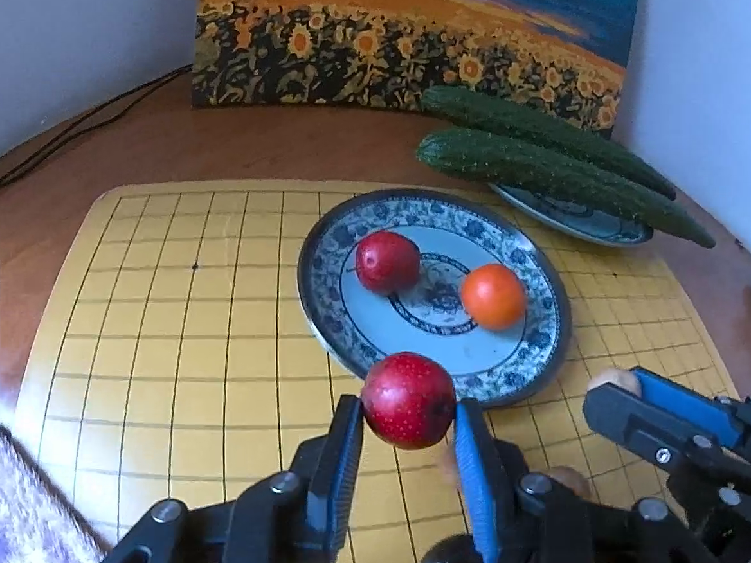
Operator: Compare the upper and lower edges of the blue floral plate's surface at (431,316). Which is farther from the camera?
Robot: upper
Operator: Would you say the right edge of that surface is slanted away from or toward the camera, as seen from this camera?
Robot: away
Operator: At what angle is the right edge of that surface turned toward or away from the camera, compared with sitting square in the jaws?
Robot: 11 degrees away
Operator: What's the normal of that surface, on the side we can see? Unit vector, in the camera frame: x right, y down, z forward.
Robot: [0.16, -0.64, -0.75]
